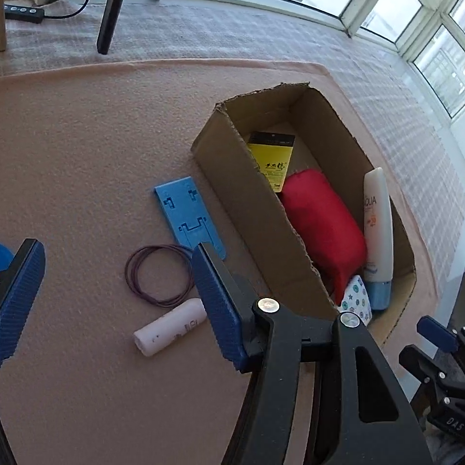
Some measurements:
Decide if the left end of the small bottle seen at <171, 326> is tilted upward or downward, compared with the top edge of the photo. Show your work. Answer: Ends: left <137, 348>; right <204, 303>
Result: downward
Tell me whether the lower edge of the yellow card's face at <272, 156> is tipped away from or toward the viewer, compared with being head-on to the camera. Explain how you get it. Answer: Normal (right, down, forward): [-0.08, -0.66, -0.75]
Result: toward the viewer
